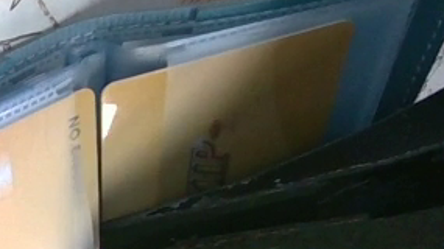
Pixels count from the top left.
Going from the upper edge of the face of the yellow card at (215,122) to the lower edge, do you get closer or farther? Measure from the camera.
farther
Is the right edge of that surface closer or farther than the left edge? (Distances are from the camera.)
farther
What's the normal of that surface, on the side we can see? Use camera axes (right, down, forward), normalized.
(0.58, 0.51, -0.64)
